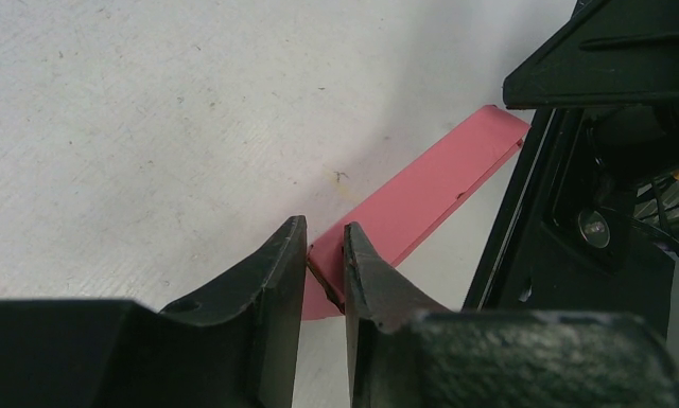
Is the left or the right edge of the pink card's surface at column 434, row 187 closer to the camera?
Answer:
Left
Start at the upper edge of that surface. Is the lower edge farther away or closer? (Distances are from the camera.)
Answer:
Closer
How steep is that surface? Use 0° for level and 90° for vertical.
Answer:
18°
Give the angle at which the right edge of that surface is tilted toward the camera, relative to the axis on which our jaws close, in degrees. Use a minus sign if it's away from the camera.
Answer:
-7
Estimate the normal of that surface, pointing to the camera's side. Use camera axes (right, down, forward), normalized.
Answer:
x=0.12, y=-0.51, z=-0.85
